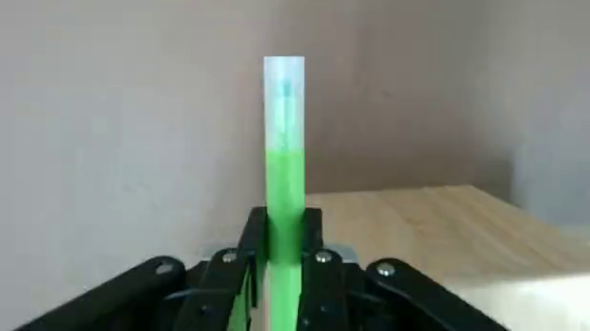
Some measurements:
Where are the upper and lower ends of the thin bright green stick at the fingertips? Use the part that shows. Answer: (281,56) and (286,330)
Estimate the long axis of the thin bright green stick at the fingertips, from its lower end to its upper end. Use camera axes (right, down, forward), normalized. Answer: [-0.02, -0.99, -0.17]
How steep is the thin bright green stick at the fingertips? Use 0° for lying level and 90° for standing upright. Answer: 4 degrees
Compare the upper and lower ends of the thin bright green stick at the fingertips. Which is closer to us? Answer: Upper
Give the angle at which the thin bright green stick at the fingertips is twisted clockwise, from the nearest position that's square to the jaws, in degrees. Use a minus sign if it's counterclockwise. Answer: -1
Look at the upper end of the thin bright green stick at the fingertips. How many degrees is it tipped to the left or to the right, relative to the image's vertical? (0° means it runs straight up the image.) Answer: 1 degree left
